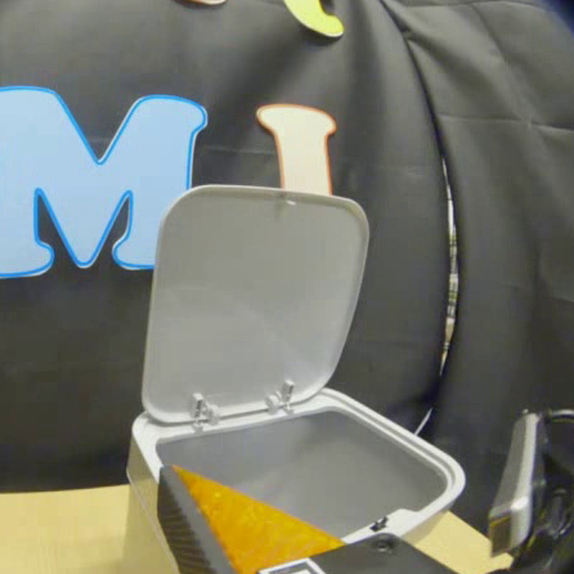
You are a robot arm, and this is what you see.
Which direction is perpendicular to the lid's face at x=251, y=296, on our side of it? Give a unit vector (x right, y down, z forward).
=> x=0.59, y=0.31, z=-0.75
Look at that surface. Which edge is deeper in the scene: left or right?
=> Right
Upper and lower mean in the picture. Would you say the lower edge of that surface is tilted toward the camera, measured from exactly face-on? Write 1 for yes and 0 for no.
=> 0
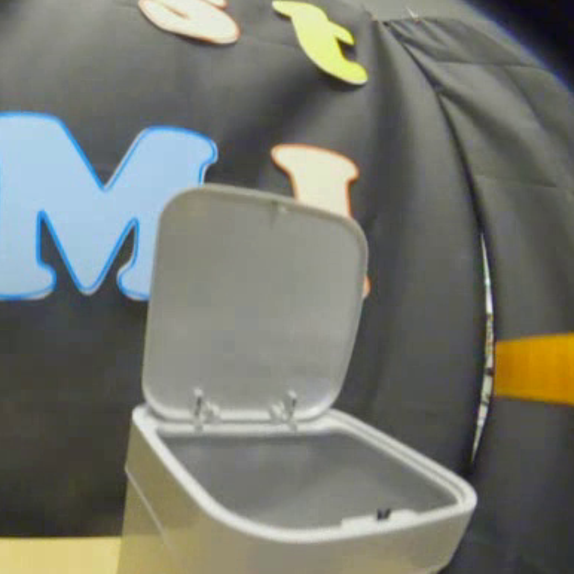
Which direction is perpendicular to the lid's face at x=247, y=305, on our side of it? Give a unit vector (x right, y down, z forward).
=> x=0.53, y=0.16, z=-0.83
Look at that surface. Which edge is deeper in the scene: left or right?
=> Right
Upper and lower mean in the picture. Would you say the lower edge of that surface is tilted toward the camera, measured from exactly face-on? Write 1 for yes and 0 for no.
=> 0
